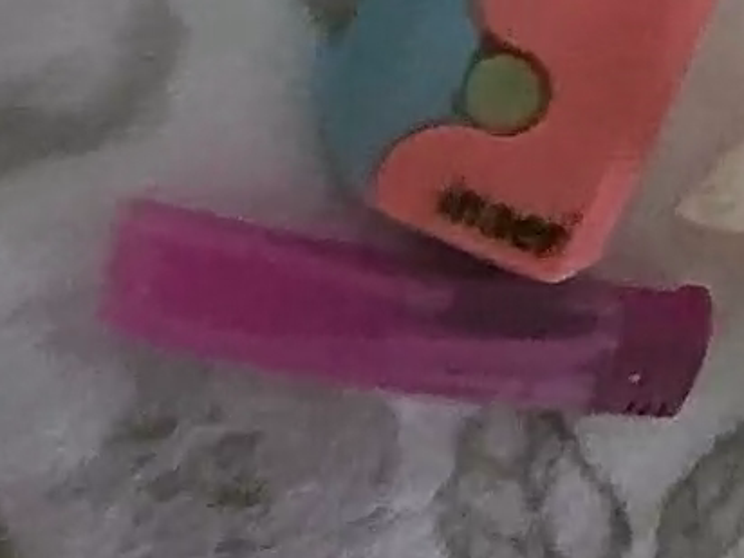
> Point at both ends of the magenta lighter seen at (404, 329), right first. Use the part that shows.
(709, 362) and (105, 260)
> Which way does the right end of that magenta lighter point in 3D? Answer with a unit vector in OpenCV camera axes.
[0.96, 0.20, 0.17]
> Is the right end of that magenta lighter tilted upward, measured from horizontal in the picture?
No
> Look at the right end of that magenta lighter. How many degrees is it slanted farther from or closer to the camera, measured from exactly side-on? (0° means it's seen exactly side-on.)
13 degrees farther
